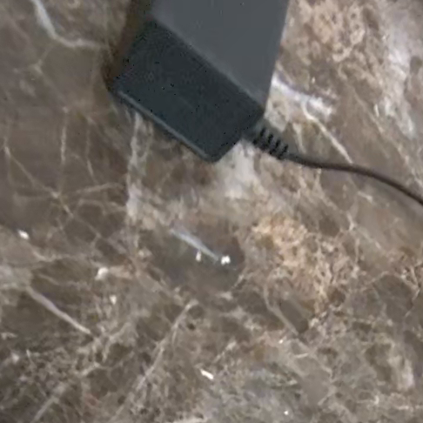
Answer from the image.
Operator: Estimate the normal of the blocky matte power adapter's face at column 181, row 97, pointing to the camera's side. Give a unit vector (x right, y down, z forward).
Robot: (-0.24, 0.74, -0.63)
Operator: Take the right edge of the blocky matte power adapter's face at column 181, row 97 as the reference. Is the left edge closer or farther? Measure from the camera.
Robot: farther
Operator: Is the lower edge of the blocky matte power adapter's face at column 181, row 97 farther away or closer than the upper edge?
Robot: farther away
